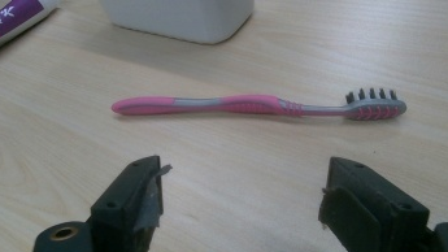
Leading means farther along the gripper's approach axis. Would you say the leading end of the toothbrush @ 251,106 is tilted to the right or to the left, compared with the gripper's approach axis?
Left.
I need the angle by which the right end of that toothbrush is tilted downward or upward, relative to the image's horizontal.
1° down.
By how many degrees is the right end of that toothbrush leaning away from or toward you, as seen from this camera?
10° toward.
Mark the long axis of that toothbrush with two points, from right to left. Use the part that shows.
406,108 and 112,105
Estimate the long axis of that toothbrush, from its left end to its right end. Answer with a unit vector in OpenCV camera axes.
(0.97, 0.03, -0.23)
